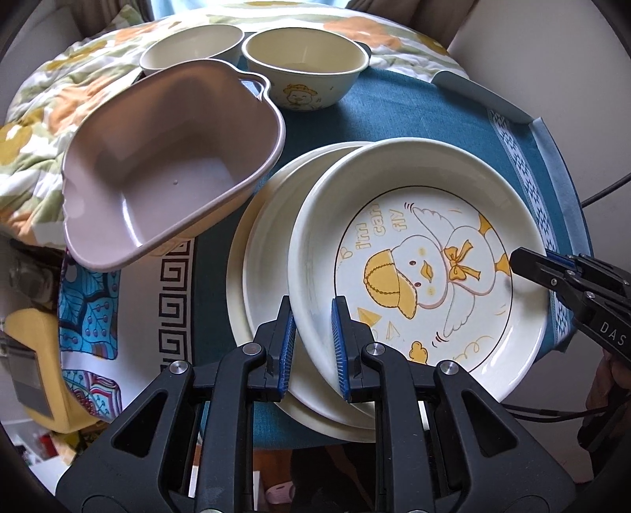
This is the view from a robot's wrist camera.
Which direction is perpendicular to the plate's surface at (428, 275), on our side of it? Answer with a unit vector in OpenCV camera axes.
x=0.03, y=-0.29, z=-0.96
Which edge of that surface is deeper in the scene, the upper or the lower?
The upper edge.
